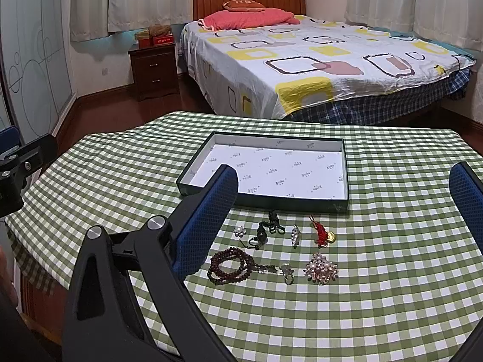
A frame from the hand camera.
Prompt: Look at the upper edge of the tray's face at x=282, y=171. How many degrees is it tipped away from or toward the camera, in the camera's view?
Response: 52° away

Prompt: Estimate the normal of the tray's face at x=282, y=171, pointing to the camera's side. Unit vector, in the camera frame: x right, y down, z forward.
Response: (-0.14, -0.76, -0.64)

